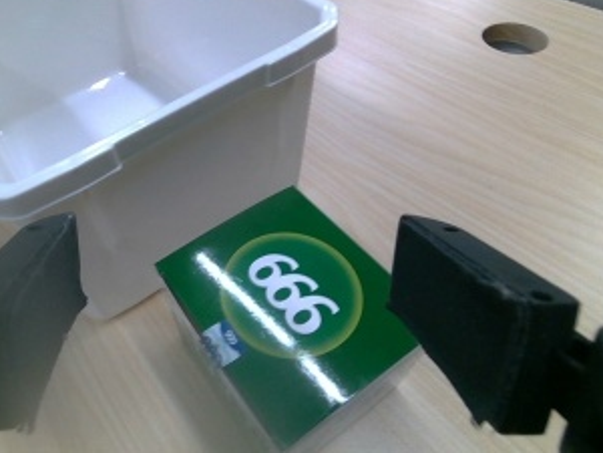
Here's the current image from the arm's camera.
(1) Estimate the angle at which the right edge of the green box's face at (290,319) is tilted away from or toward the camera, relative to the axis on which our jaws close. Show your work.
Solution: Normal (right, down, forward): x=0.07, y=-0.58, z=-0.81
Line between the fingertips: x=0.97, y=0.00, z=0.24
Result: 7 degrees toward.
